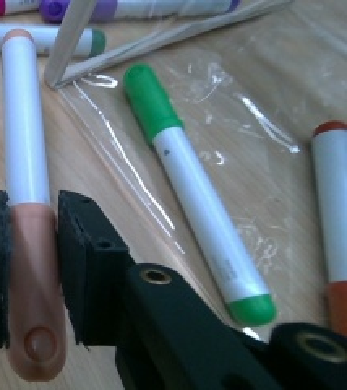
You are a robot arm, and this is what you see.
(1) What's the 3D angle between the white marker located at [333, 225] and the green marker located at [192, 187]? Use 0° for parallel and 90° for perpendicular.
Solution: 31 deg
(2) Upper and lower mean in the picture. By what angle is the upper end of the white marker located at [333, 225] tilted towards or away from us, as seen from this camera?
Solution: 31 deg away from us
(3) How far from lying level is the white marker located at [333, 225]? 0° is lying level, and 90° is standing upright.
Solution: 4 deg
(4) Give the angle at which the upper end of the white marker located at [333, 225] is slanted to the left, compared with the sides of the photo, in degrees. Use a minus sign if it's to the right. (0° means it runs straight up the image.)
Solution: 3
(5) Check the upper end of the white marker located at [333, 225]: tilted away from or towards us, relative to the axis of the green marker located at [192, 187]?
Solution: away from us
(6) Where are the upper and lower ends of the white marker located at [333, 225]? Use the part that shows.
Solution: [328, 122] and [340, 334]
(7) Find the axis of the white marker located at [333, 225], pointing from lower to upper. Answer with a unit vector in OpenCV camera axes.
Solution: (0.13, -0.84, 0.53)
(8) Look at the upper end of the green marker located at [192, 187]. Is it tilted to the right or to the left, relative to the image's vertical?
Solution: to the left
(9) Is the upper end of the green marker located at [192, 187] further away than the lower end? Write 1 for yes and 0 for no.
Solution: 1
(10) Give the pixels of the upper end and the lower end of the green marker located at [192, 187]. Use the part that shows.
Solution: [132, 67] and [260, 325]
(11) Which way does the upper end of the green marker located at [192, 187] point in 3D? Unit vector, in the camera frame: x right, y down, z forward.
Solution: (-0.37, -0.87, 0.32)
